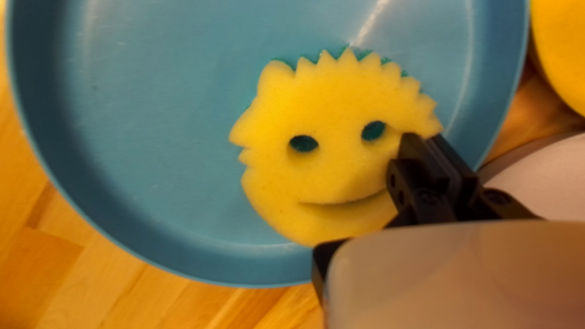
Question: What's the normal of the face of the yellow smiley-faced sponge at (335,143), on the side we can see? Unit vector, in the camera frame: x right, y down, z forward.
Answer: (0.02, 0.39, -0.92)

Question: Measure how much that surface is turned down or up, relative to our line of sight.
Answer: 20° down

